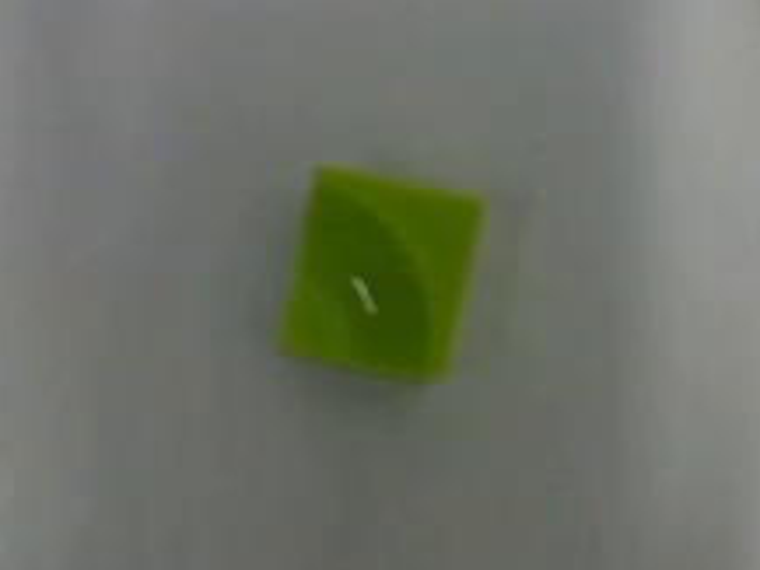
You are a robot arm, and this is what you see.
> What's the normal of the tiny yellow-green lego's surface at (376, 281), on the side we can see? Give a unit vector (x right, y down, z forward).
(-0.14, 0.15, -0.98)
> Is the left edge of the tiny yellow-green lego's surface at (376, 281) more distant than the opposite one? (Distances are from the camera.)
yes
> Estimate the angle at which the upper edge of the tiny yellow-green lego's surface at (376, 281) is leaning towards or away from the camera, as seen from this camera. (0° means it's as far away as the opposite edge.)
8° towards the camera
